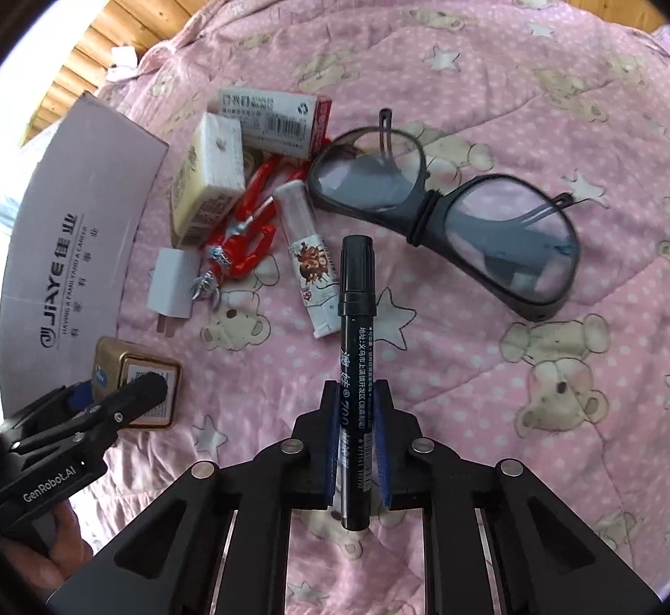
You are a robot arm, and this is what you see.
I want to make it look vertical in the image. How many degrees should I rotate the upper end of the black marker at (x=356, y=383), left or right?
turn it 1 degree left
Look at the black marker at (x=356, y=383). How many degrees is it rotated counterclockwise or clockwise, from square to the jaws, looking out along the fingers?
1 degree clockwise
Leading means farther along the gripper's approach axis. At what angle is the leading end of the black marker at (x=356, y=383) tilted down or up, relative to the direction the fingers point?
70 degrees up
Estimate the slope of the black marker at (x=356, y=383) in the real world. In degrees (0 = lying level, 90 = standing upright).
2 degrees
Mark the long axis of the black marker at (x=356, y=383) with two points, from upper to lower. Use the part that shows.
(x=357, y=235) and (x=353, y=530)
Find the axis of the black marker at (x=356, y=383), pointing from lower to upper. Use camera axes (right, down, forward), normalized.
(0.02, -0.99, 0.11)
